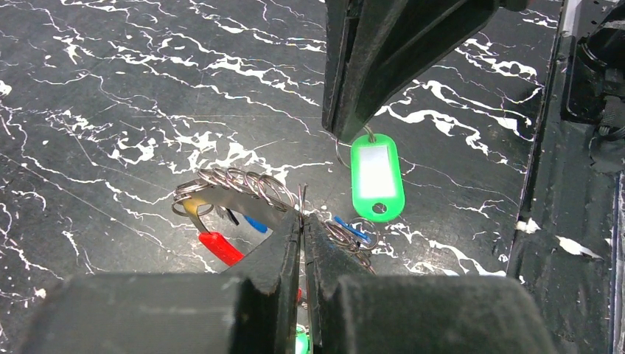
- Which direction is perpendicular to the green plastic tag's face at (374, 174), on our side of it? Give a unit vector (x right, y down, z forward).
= (-0.13, -0.48, -0.87)
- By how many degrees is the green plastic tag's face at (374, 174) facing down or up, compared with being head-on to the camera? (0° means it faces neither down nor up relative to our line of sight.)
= Up by 29°.
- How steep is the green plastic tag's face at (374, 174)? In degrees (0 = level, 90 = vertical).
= 8°.
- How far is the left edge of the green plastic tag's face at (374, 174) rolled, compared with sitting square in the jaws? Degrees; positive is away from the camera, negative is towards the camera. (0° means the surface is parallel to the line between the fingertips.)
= 9
